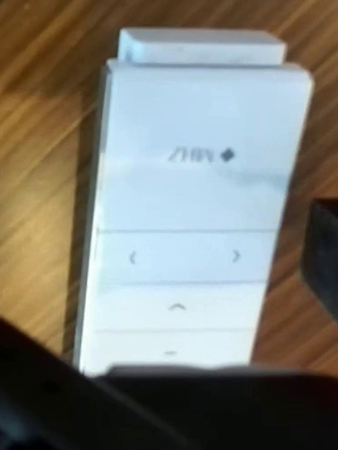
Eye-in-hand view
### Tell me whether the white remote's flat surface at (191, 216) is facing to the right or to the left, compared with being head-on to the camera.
Right.

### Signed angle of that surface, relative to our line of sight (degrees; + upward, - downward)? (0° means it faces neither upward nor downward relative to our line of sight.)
-30

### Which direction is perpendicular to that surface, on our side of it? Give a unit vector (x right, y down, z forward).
x=0.24, y=0.50, z=-0.83

